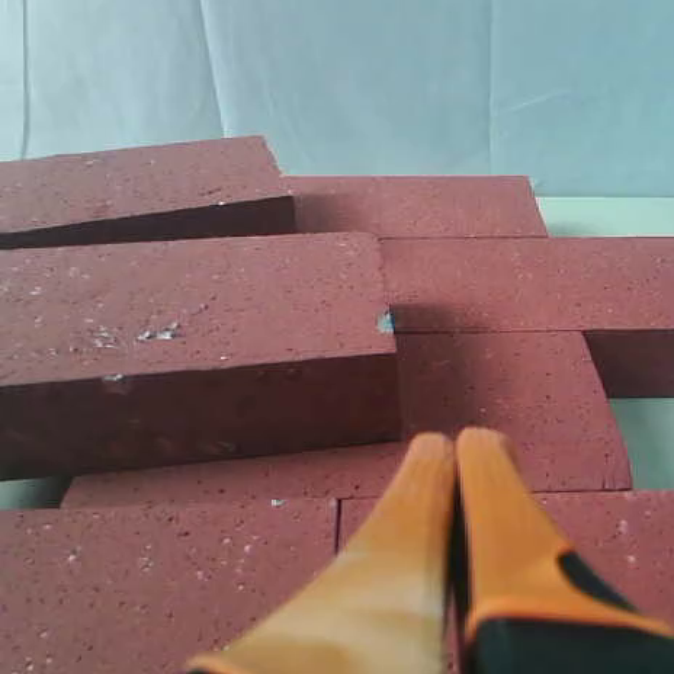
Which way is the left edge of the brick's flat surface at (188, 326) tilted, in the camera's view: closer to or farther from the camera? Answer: Farther.
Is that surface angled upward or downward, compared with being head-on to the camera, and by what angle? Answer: Up by 57°.
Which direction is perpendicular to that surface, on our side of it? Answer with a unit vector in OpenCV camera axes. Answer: x=-0.07, y=-0.82, z=-0.57
